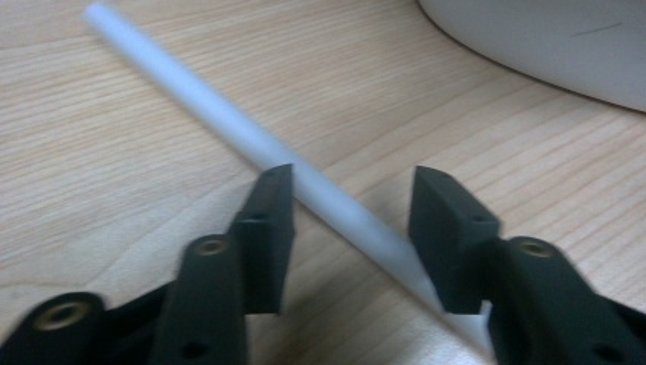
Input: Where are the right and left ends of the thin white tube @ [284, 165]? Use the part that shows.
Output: [450, 299] and [87, 7]
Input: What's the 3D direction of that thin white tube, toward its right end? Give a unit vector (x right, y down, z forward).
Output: x=0.77, y=0.61, z=-0.17
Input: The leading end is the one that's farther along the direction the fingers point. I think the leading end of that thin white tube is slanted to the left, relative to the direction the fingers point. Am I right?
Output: yes
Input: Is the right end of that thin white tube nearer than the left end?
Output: yes
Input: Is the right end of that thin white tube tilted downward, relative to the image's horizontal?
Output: yes
